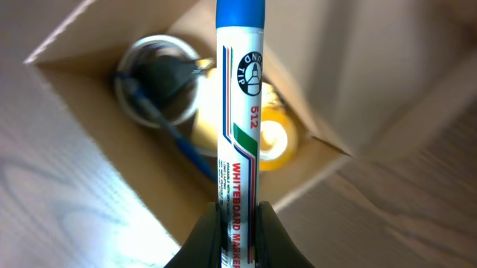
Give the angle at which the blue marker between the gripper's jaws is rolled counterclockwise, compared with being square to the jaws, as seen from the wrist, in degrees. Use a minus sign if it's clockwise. 0
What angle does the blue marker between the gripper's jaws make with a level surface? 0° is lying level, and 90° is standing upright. 9 degrees
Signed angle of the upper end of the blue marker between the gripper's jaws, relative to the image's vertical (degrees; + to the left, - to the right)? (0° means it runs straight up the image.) 0
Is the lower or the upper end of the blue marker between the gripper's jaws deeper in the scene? Lower
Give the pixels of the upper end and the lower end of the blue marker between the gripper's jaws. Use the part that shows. [239, 0] and [238, 267]
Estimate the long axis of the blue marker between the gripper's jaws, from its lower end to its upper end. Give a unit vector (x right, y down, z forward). [0.00, -0.96, -0.27]
